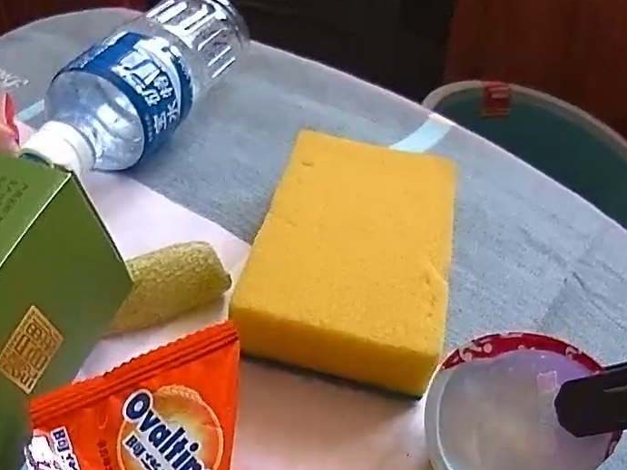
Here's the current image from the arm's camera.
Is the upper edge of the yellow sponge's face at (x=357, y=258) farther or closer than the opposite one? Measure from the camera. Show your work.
Normal (right, down, forward): [0.07, -0.73, -0.68]
Result: farther
